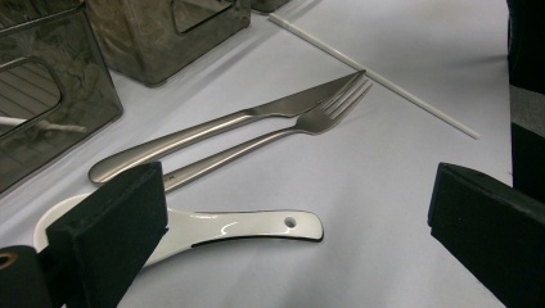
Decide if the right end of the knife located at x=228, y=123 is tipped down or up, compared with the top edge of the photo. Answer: Up
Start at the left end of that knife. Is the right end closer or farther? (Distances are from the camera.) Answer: Farther
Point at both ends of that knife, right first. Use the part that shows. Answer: x=357, y=81 and x=86, y=171
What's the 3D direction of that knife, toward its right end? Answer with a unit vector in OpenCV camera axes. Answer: [0.86, -0.35, 0.38]
